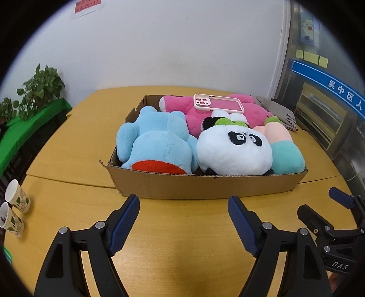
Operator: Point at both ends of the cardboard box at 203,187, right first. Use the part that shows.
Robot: 307,181 and 98,181
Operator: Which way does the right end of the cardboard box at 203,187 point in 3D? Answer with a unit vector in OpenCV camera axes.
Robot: (0.99, 0.06, 0.12)
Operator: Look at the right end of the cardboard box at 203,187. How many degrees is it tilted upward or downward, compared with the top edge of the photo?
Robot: 0°
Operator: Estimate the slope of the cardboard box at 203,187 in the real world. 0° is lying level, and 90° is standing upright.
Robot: 1°
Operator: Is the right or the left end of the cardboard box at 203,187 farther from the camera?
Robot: the right end
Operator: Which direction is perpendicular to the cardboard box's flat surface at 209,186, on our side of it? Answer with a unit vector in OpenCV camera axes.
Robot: (0.05, 0.68, -0.73)
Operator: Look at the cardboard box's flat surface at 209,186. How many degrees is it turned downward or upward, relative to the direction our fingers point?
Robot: 31° downward
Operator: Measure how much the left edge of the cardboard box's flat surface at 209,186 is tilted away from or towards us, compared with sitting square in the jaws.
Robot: 3° towards us
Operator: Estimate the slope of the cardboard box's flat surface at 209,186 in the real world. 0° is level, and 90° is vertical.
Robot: 87°
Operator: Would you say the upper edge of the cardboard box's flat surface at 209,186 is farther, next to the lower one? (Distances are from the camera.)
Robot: no
